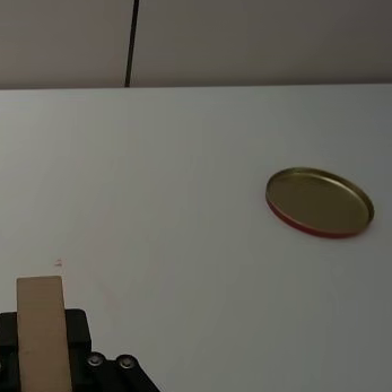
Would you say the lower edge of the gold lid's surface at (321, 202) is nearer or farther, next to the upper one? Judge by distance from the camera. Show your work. Normal (right, down, forward): [0.23, -0.64, -0.73]
Result: nearer
